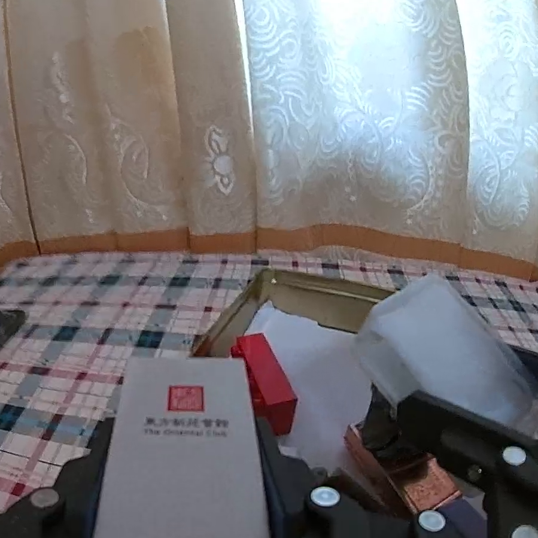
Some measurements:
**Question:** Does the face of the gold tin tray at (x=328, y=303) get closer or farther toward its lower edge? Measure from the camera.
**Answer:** Farther

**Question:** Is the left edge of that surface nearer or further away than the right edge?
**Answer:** Further away

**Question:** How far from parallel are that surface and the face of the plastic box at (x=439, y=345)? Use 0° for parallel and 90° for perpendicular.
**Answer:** 68°

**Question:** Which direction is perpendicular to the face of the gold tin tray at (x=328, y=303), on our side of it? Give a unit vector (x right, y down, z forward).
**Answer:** [-0.28, 0.28, -0.92]

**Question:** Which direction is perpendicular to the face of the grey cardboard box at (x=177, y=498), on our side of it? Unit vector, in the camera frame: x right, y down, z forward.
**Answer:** [0.15, -0.89, -0.43]

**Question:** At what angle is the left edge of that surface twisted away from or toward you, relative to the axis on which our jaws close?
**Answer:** Toward by 1°

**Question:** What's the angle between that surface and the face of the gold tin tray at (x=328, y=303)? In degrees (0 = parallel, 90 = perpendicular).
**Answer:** 84°

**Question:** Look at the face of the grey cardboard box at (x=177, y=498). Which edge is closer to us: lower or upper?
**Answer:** Lower

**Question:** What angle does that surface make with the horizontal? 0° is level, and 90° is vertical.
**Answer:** 7°

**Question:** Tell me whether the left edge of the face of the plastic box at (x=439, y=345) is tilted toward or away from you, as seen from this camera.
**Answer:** Toward

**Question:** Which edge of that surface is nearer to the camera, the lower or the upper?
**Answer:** Lower

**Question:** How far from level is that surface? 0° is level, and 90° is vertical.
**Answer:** 19°

